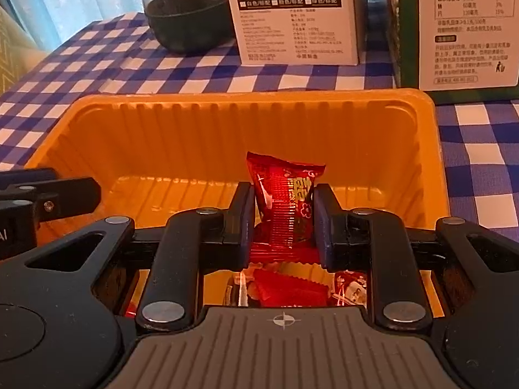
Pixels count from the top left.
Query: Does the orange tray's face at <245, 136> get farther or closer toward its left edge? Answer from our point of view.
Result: Farther
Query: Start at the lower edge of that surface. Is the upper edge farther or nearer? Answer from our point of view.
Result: Nearer
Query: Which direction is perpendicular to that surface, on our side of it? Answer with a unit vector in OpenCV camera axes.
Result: x=-0.27, y=0.59, z=-0.77
